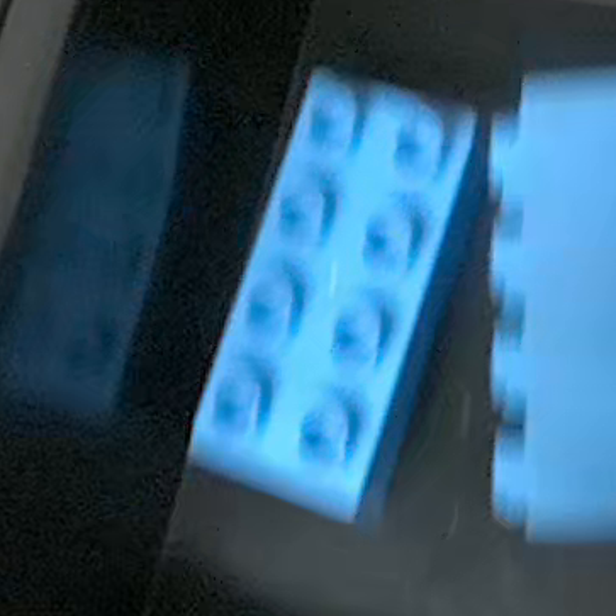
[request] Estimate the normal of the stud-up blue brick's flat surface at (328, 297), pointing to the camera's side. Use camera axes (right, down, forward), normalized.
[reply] (-0.25, -0.22, -0.94)
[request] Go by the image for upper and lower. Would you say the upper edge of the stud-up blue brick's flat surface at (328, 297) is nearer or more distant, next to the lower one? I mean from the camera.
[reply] more distant
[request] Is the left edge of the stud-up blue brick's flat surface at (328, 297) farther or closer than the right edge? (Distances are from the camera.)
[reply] farther
